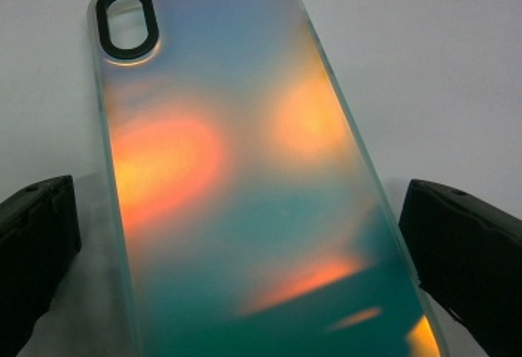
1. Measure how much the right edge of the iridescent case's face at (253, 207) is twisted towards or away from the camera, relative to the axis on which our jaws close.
0 degrees
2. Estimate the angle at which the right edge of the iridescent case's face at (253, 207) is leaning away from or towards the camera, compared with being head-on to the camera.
8 degrees away
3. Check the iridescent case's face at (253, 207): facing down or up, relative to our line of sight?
up
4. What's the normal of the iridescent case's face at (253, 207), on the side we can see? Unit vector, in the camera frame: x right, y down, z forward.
x=0.16, y=-0.27, z=-0.95
